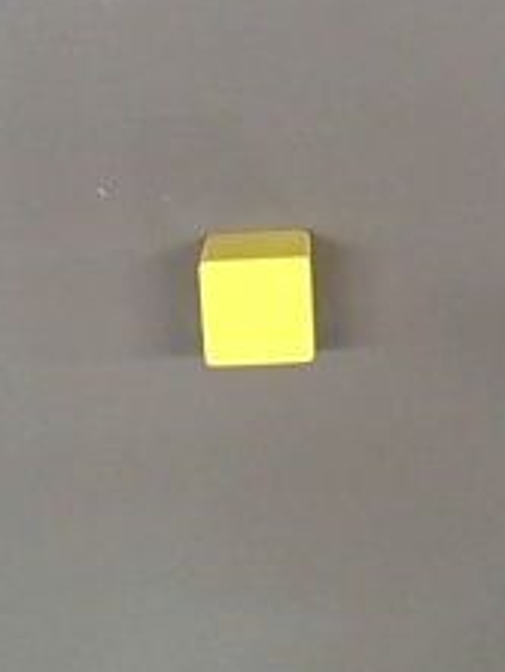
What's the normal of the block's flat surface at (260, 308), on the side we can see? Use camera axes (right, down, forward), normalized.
x=-0.11, y=0.28, z=-0.95
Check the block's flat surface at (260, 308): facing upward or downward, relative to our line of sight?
Down.
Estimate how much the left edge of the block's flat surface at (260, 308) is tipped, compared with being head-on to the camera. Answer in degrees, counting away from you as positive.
6
